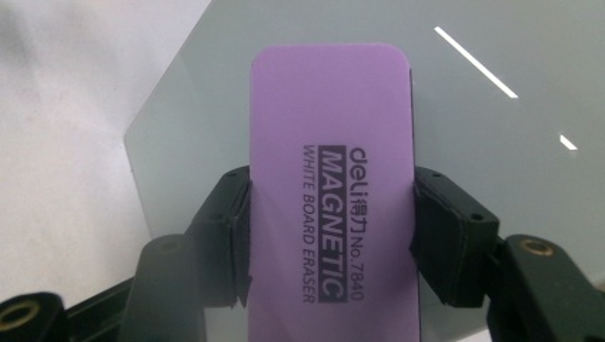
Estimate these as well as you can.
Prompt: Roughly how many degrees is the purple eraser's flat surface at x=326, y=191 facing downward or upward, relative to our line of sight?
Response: 3 deg up

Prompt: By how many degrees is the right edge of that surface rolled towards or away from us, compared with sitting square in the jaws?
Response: 4 deg towards

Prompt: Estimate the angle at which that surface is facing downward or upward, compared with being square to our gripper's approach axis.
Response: 25 deg up

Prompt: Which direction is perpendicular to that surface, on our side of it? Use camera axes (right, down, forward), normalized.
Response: (-0.06, -0.12, -0.99)

